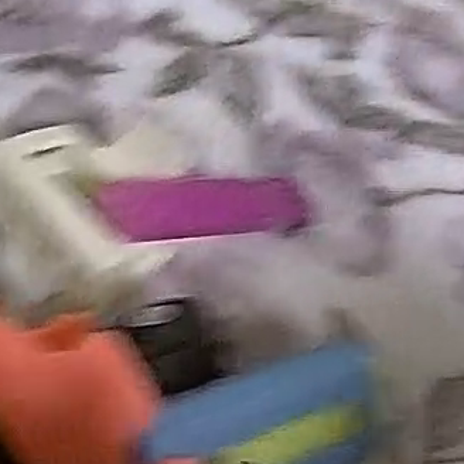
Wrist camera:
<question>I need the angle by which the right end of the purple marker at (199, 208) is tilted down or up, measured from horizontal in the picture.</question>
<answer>3° up</answer>
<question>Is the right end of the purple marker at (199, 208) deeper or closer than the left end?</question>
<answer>Deeper</answer>
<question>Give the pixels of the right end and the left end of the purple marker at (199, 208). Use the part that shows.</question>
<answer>(308, 203) and (90, 215)</answer>
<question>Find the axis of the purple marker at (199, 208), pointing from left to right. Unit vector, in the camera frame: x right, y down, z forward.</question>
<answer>x=0.69, y=-0.06, z=0.72</answer>
